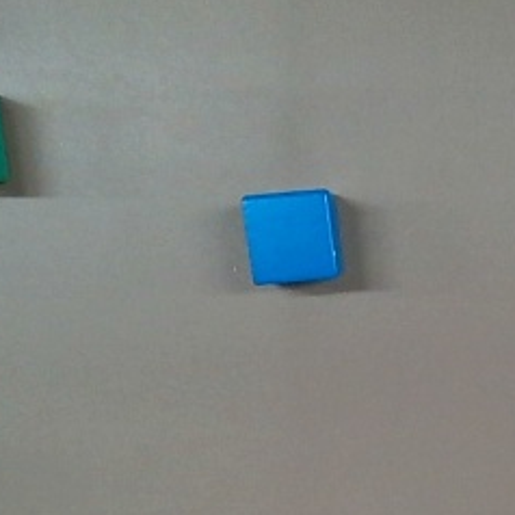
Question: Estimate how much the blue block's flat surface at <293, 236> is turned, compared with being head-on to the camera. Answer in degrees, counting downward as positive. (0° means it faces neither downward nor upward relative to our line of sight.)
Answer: 1

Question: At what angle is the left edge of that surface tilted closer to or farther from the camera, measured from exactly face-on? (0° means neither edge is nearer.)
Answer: farther by 12 deg

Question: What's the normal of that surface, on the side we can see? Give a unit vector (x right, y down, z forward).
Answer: [-0.24, 0.04, -0.97]

